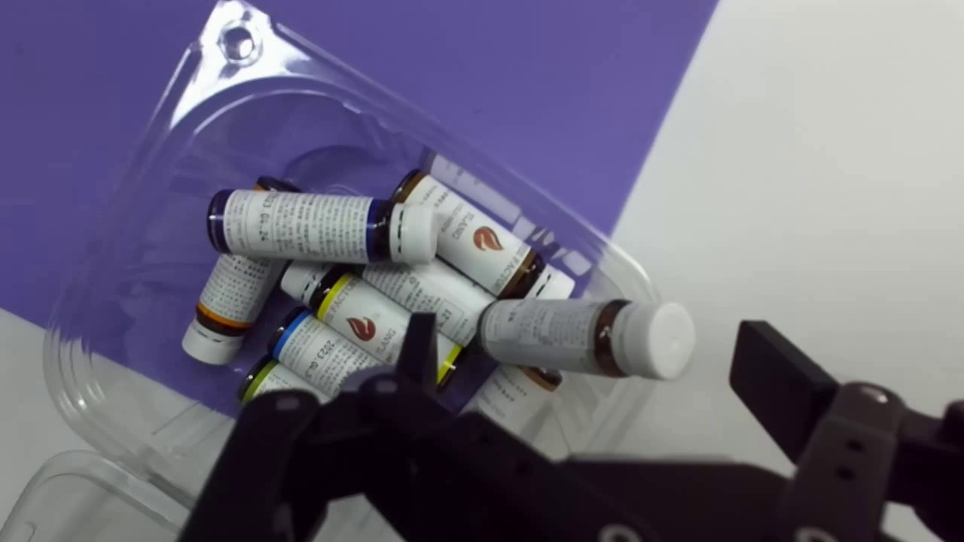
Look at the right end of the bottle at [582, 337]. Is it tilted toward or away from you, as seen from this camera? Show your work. Ends: right [694, 346]; left [478, 328]
Axis, left to right (right, down, forward): (0.68, -0.02, -0.73)
Result: Toward me
